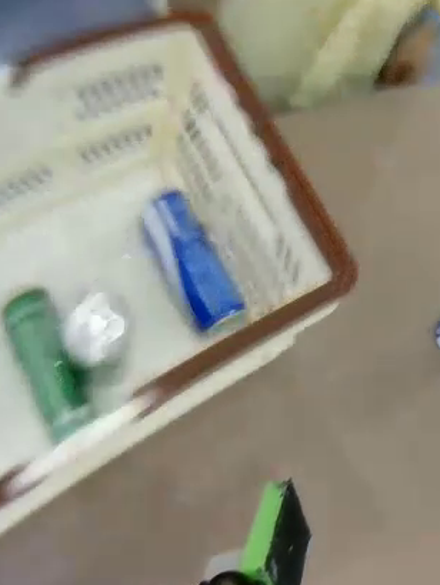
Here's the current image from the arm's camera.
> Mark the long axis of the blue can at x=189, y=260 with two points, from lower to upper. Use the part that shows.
x=224, y=323 and x=156, y=196
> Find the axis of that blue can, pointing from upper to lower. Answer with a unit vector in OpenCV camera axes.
x=0.49, y=0.84, z=-0.24
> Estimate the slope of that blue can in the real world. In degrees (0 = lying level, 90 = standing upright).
0°
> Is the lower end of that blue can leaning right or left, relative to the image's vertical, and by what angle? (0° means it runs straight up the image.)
28° right
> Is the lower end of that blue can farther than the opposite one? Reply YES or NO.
NO
